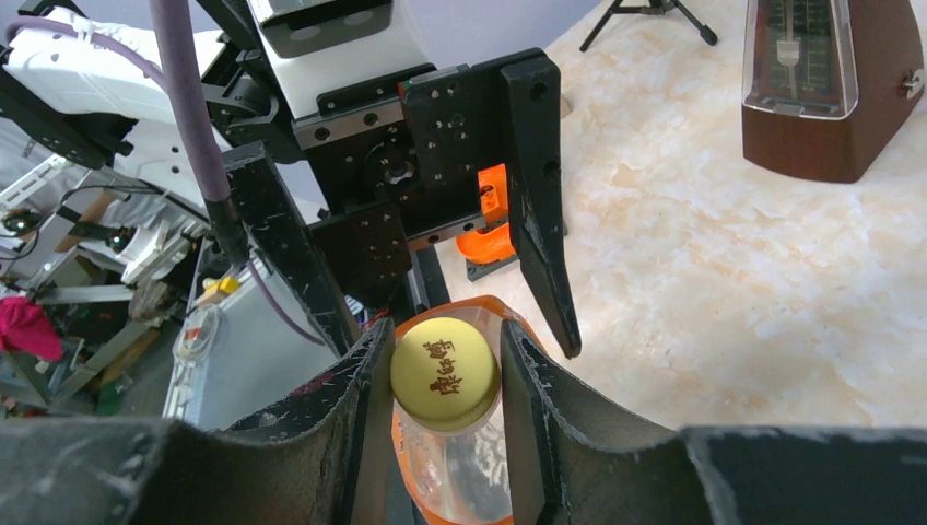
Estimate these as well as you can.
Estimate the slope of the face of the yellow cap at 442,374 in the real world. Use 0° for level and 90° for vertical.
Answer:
32°.
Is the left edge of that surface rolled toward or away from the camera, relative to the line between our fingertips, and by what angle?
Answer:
6° away.
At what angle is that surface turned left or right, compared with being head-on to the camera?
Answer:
7° left.
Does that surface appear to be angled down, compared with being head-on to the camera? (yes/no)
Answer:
No.
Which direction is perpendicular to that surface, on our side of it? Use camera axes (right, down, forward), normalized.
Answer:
x=-0.09, y=-0.40, z=-0.91
